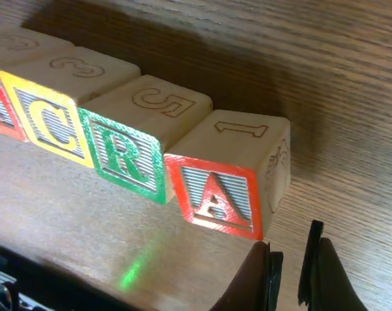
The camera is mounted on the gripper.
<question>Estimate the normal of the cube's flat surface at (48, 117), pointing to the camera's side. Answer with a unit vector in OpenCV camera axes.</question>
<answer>(-0.53, 0.55, -0.65)</answer>
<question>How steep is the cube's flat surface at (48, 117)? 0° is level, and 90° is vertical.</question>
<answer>0 degrees</answer>
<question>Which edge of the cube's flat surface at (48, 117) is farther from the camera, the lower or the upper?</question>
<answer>the lower edge</answer>
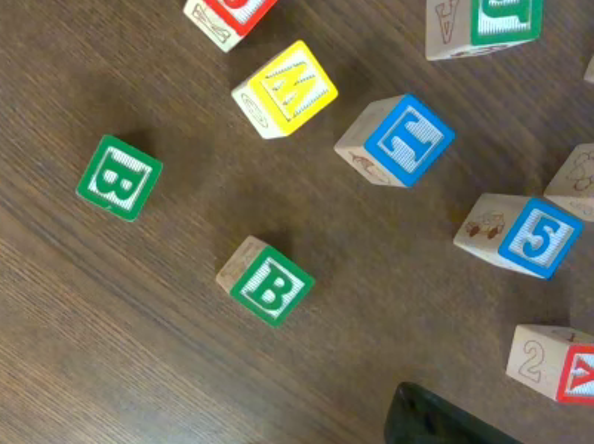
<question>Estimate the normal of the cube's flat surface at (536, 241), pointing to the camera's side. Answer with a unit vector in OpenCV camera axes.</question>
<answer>(0.34, 0.10, -0.93)</answer>
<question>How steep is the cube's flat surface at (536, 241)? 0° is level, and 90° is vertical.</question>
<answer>1 degree</answer>
